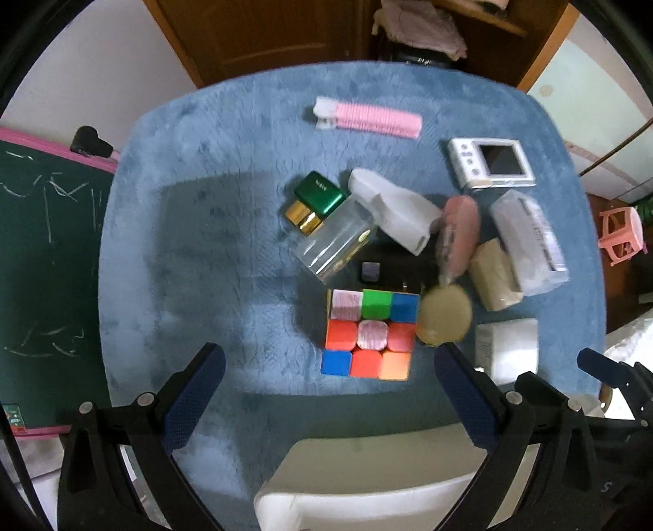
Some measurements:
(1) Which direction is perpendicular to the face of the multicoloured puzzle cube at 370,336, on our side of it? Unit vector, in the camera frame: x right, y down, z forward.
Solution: x=-0.03, y=-0.11, z=-0.99
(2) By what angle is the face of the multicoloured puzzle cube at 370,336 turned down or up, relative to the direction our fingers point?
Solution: 20° up
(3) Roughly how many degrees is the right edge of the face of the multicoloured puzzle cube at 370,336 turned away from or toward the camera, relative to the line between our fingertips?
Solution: 2° toward the camera
